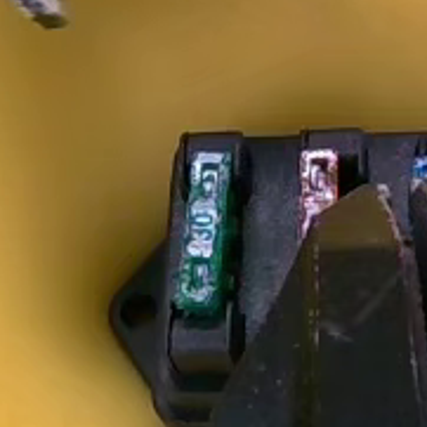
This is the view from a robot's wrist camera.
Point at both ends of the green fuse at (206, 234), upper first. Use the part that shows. (213, 153) and (199, 316)
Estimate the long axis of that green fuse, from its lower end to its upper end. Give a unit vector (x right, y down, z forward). (0.06, -0.83, 0.55)
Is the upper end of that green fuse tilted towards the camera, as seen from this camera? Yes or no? no
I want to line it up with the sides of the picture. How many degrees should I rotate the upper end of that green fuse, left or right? turn it left by 5°
